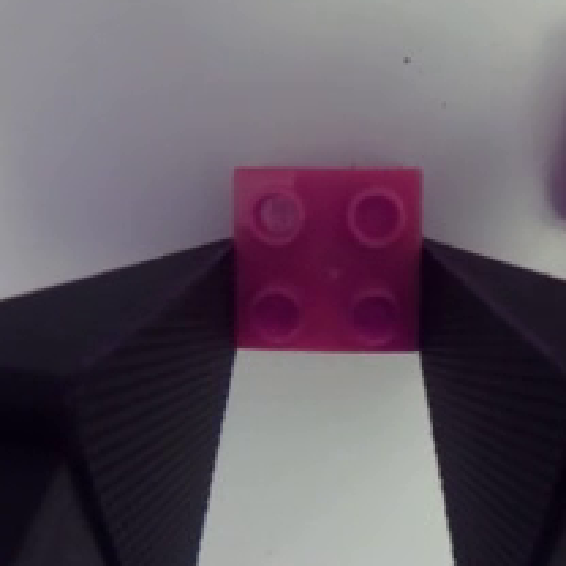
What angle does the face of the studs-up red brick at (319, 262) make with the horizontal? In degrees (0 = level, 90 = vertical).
6°

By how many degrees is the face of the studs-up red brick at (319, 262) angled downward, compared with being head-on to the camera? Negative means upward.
11

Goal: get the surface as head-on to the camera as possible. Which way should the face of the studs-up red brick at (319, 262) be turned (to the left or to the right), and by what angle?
Turn it to the right by 1°

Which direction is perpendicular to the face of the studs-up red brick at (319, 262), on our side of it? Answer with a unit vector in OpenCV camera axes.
[-0.07, 0.22, -0.97]

